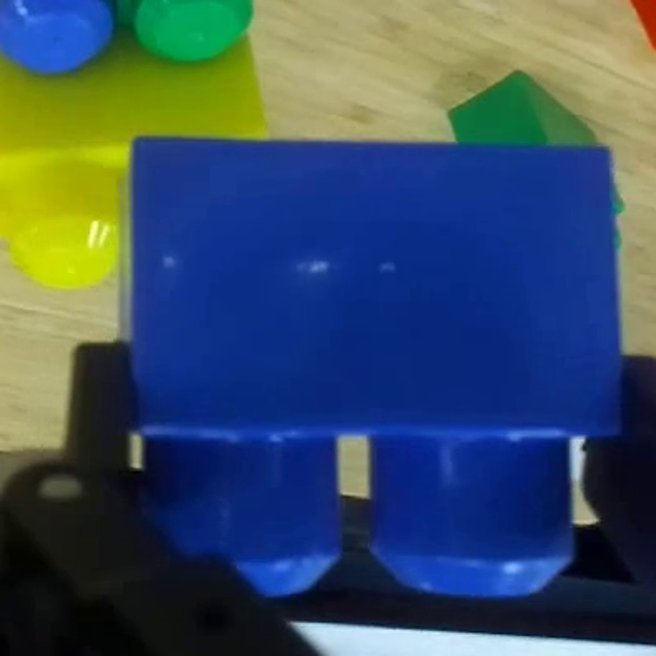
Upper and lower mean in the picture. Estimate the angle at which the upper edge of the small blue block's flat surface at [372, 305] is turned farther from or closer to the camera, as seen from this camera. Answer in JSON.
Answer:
{"direction": "farther", "degrees": 5}
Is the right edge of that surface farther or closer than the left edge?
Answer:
farther
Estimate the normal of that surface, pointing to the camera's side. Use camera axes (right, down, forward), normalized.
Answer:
(0.26, -0.07, -0.96)
